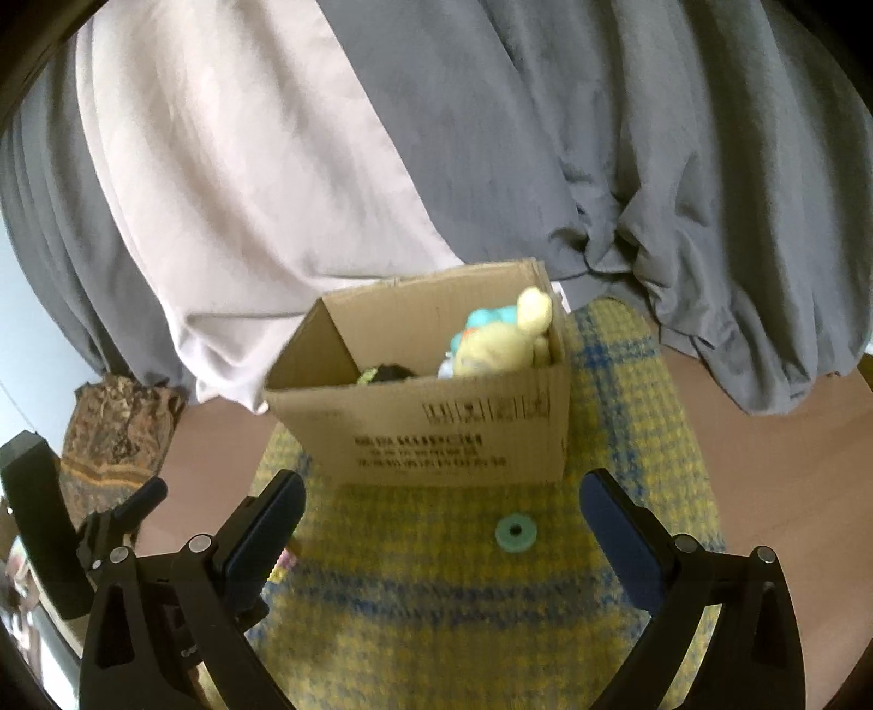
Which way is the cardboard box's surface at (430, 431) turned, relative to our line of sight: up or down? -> down
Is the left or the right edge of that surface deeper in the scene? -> left
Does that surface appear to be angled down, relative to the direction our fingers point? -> yes
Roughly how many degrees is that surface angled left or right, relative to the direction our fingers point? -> left by 8 deg
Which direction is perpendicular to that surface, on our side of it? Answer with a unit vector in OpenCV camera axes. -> (-0.13, 0.68, -0.73)
